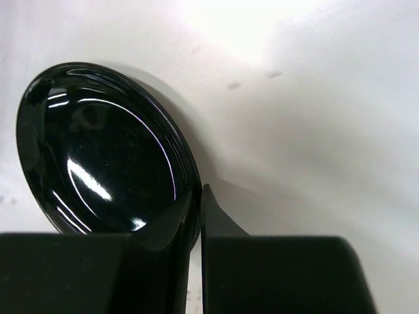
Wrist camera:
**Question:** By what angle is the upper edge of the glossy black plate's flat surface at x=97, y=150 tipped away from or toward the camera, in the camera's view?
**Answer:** 17° toward.

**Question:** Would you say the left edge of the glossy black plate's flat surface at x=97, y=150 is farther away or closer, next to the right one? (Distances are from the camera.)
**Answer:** Farther away.

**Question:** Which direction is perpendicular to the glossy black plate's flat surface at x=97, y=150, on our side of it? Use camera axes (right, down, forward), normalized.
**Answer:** (-0.26, 0.25, -0.93)

